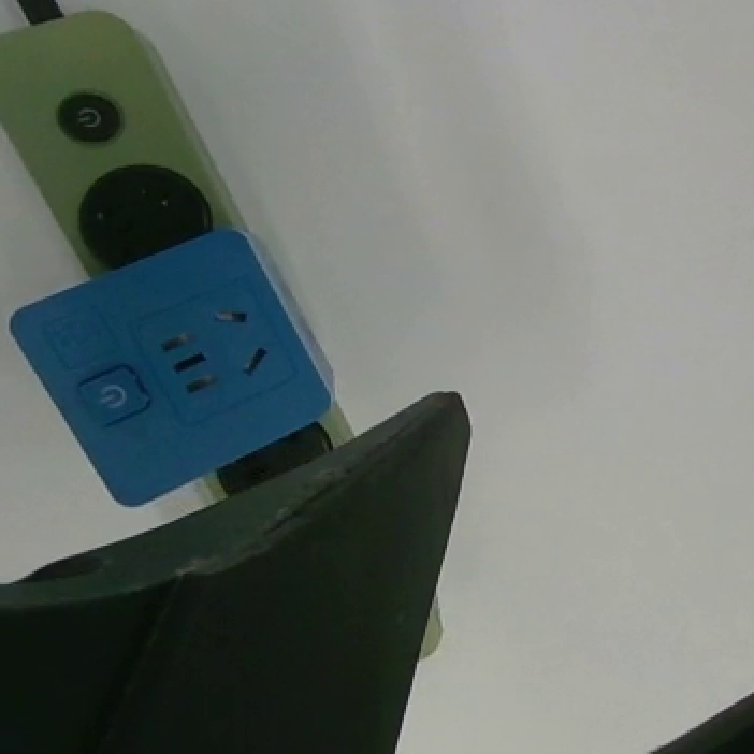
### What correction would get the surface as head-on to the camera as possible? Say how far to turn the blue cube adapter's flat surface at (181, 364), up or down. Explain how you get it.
Normal (right, down, forward): [0.04, 0.11, -0.99]
Result: Turn it up by 6°.

